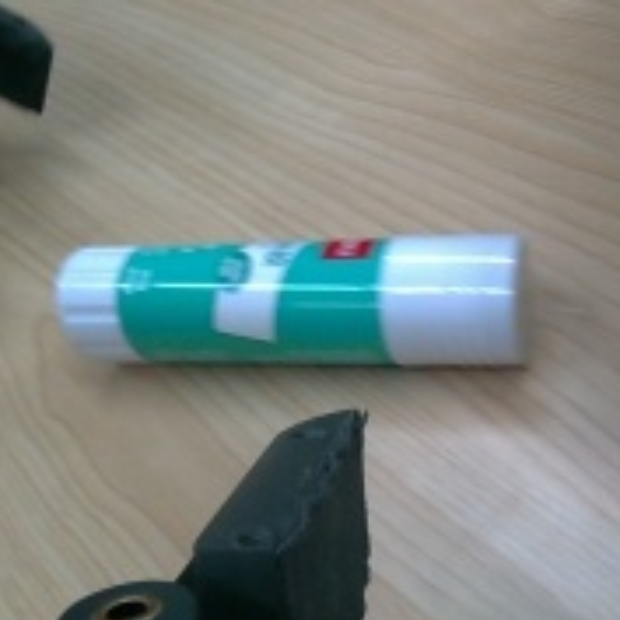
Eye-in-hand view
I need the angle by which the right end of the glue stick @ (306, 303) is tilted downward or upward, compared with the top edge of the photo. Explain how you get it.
Ends: right (523, 302); left (58, 305)
Result: 0°
